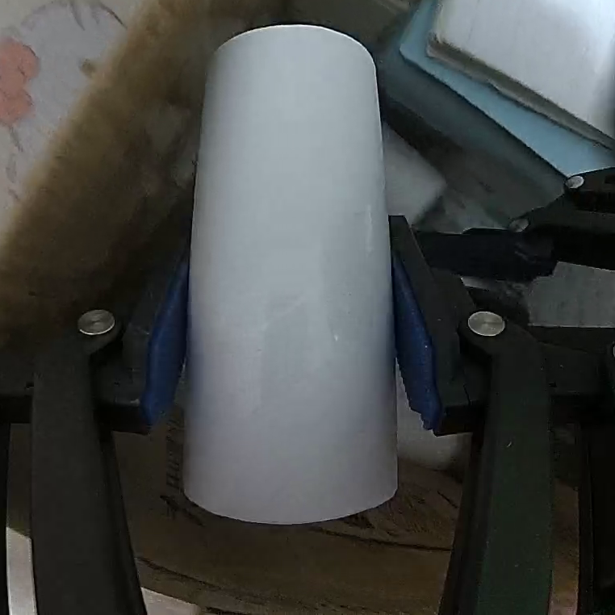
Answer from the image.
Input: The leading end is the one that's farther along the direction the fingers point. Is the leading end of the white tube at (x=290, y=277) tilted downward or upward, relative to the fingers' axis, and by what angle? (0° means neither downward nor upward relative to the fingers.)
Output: 49° up.
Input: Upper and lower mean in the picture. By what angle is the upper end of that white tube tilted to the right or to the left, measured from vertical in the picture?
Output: 1° left.
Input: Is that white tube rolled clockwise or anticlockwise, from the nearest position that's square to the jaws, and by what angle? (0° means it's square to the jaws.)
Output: 1° anticlockwise.
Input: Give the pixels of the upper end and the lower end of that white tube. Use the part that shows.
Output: (x=287, y=26) and (x=295, y=523)
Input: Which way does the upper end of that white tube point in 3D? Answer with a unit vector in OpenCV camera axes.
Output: (-0.02, -1.00, 0.05)
